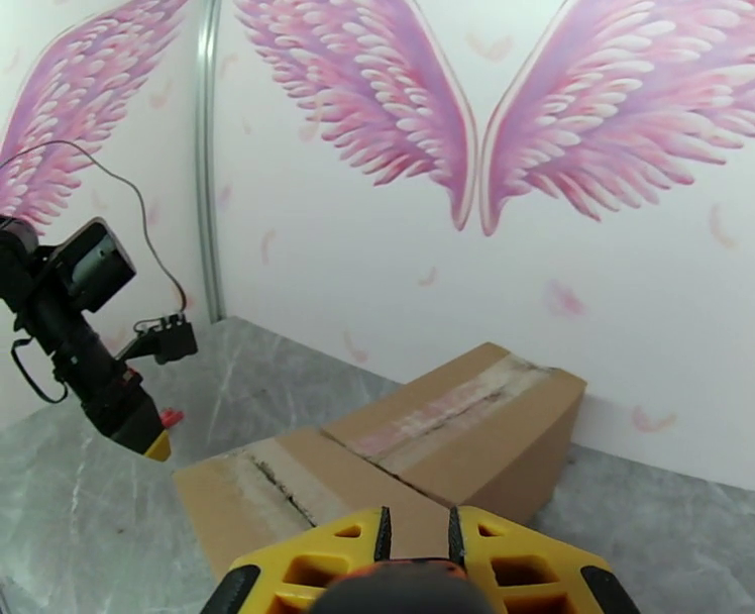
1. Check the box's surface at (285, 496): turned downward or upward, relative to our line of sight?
Upward.
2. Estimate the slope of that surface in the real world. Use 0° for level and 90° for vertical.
1°.
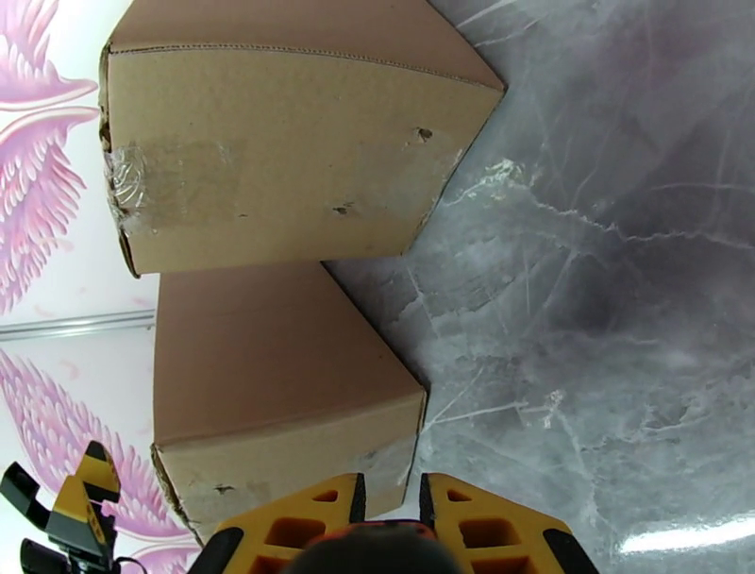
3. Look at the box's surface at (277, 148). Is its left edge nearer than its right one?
Yep.
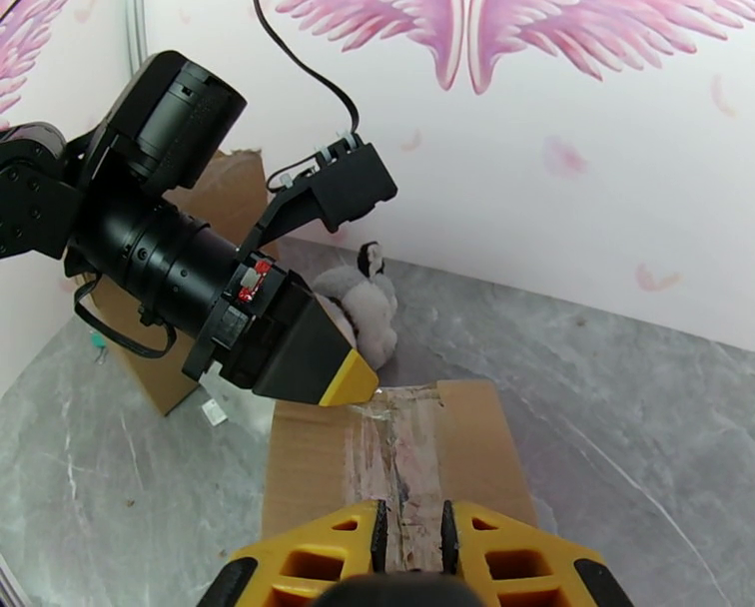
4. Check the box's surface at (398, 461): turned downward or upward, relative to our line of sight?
Upward.
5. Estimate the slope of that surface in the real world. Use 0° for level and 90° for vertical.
1°.
